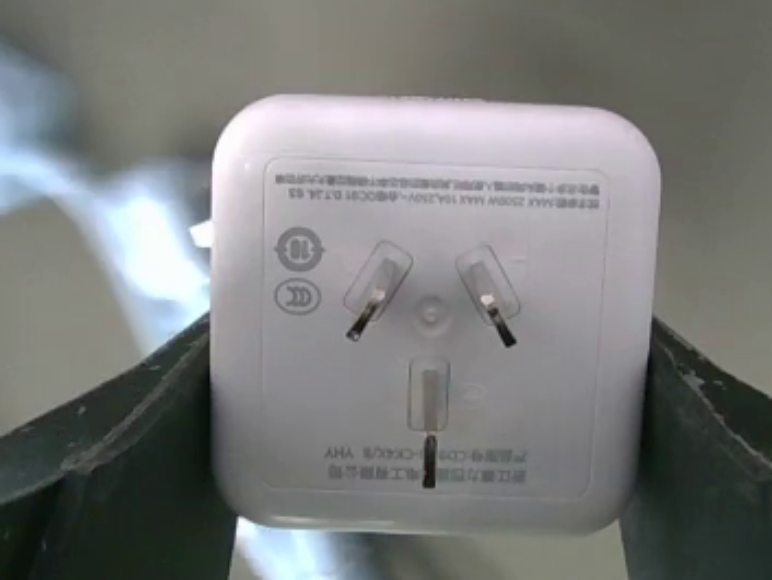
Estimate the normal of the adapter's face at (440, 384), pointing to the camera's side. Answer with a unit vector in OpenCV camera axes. x=-0.08, y=0.20, z=-0.98
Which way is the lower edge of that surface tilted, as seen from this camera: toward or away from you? Away.
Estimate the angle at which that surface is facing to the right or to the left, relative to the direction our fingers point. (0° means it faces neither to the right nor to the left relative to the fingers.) 1 degree left.
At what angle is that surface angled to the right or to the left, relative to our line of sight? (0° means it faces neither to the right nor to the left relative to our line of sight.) 1 degree left.
